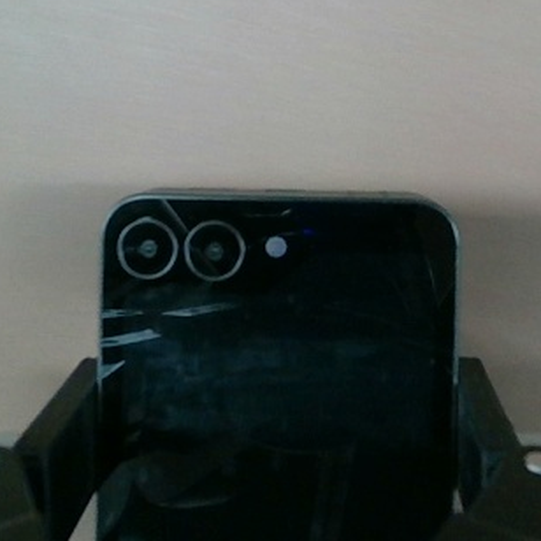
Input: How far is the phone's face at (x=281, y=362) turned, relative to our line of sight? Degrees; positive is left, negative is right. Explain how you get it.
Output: Normal (right, down, forward): [0.00, 0.14, -0.99]
Result: -1
